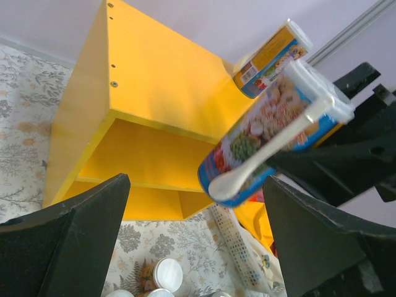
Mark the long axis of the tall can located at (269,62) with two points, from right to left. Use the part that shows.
(302,30) and (240,89)
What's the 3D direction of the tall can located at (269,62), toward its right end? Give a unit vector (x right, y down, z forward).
(0.60, -0.54, -0.59)
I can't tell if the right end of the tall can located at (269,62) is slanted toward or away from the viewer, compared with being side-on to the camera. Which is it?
toward
